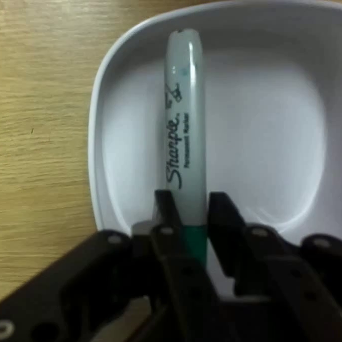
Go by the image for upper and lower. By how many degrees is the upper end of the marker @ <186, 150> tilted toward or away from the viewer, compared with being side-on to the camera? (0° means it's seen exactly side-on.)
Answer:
5 degrees away
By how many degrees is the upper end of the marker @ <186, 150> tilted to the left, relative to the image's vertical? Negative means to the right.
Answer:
4
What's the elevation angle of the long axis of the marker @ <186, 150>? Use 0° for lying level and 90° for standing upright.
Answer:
18 degrees
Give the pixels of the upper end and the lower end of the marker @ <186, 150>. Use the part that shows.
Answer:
<179, 29> and <194, 264>
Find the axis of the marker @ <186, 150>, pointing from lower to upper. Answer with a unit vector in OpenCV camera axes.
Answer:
[-0.06, -1.00, 0.03]
